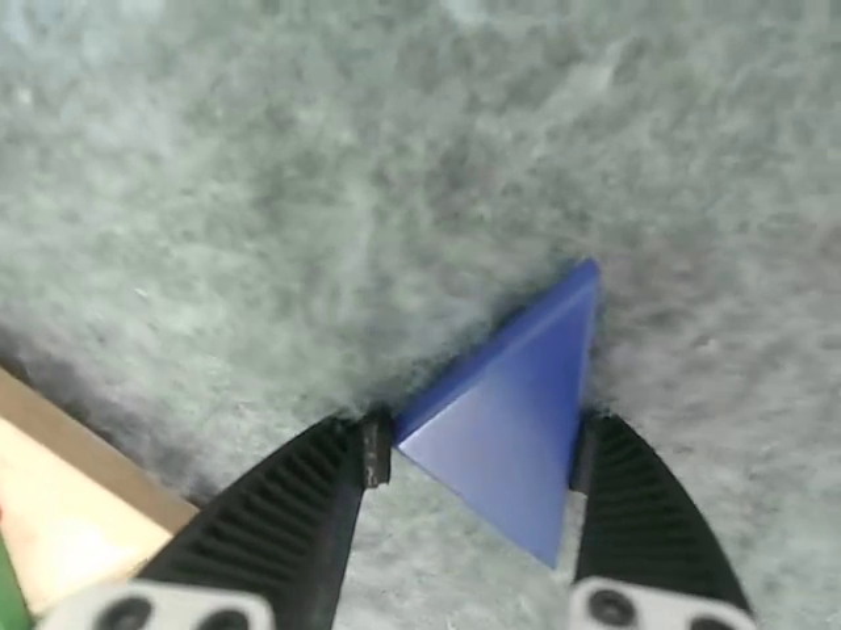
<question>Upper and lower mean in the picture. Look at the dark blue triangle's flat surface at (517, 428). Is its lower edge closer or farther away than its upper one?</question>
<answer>Farther away.</answer>
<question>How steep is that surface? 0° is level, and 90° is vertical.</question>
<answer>2°.</answer>
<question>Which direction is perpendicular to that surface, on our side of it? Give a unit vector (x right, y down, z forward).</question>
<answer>x=-0.02, y=0.49, z=-0.87</answer>
